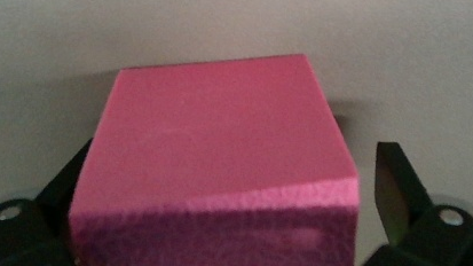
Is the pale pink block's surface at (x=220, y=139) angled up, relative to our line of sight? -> Yes.
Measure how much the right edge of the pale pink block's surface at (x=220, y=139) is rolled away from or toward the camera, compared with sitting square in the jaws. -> 0°.
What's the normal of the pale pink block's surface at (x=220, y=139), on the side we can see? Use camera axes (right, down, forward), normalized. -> (-0.05, -0.78, -0.62)
